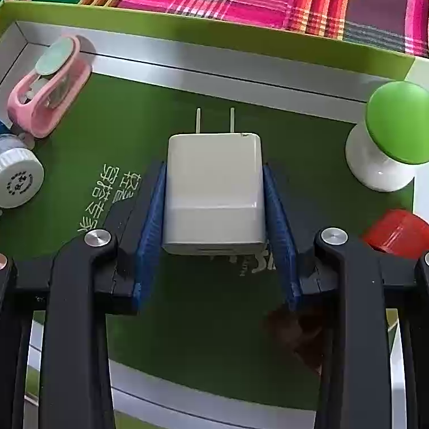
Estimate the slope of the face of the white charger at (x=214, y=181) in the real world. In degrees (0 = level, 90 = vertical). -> 1°
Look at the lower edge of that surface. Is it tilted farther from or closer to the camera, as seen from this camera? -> closer
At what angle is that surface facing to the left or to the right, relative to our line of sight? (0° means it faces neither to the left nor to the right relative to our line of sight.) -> 5° left
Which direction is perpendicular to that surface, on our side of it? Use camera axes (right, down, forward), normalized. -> [-0.08, -0.26, -0.96]
